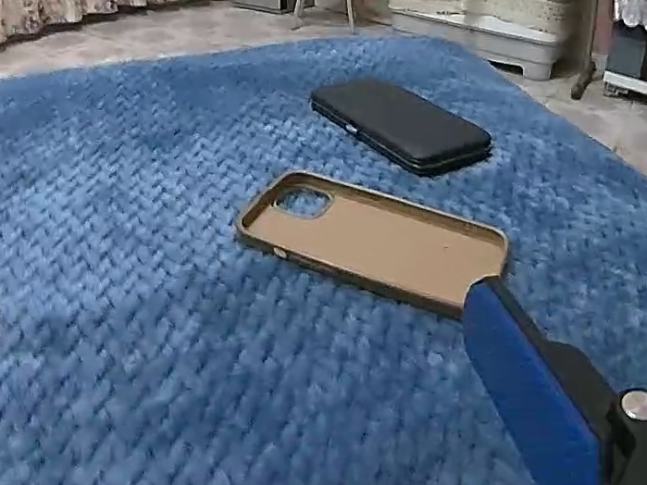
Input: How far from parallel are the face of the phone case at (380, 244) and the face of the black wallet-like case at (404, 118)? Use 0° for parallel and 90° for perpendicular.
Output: 2°
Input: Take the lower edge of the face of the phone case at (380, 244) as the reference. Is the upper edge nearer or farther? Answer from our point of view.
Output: farther
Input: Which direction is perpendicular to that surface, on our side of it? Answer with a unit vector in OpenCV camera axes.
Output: [0.06, -0.80, -0.60]
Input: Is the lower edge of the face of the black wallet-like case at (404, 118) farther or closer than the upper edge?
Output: closer
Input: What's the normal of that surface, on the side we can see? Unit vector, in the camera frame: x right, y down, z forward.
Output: [0.04, -0.79, -0.61]
